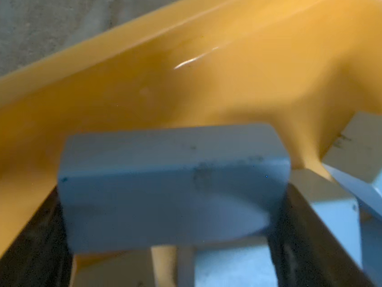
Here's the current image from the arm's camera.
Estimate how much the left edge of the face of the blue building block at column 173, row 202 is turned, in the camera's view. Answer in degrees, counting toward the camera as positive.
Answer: 7
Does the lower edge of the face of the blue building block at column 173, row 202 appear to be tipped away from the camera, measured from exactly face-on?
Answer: yes
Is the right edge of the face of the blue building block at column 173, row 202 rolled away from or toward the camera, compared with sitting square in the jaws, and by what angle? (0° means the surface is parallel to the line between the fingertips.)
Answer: away from the camera by 4 degrees
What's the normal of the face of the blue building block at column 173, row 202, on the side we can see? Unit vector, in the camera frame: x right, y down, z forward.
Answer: (0.14, 0.57, -0.81)
